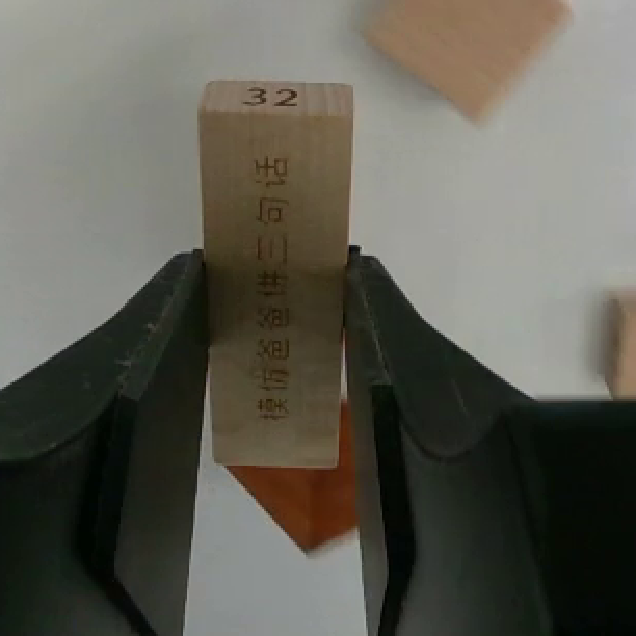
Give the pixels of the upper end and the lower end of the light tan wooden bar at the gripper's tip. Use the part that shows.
(277, 81) and (279, 471)
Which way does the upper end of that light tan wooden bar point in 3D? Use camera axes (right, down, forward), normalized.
(0.02, -0.82, -0.57)
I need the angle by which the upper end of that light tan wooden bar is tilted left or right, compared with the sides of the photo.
0 degrees
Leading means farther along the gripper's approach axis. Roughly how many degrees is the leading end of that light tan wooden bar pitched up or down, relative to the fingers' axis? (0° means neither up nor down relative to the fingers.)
64 degrees up
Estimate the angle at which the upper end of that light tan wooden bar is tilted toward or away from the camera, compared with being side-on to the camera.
33 degrees toward the camera
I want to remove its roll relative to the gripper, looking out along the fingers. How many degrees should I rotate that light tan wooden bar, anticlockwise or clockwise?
turn it 1 degree anticlockwise
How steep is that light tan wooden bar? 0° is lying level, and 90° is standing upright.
5 degrees
